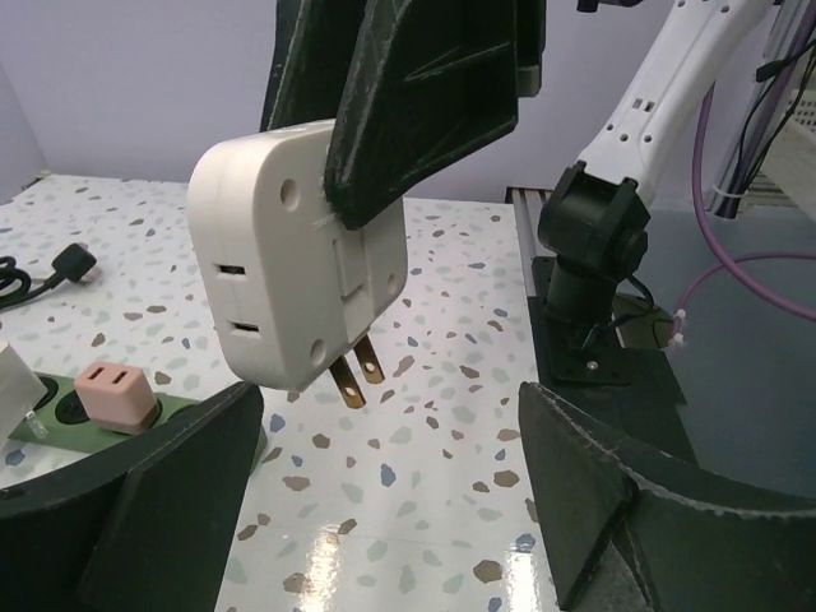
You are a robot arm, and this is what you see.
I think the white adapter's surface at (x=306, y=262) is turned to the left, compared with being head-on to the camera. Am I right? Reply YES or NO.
NO
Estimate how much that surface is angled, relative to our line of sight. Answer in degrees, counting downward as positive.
8
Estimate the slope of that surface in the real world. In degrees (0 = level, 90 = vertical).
80 degrees.
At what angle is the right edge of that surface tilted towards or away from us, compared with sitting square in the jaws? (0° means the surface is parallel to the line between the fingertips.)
Away from us by 64 degrees.
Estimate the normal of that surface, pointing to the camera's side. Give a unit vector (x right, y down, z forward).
[0.90, 0.13, -0.42]
